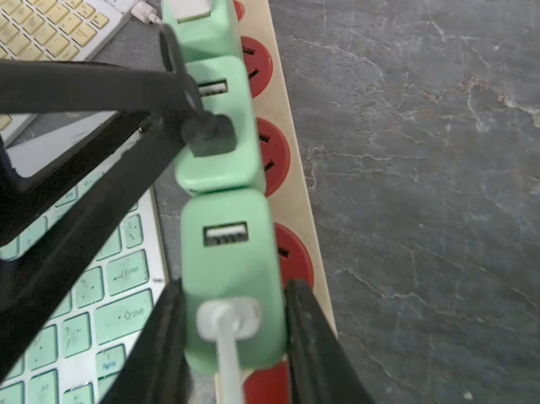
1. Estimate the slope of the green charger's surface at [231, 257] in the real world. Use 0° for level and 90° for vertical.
5 degrees
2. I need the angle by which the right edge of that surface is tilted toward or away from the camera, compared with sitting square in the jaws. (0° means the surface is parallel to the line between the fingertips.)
6 degrees toward
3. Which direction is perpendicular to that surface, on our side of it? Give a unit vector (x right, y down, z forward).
(-0.01, -0.22, -0.98)
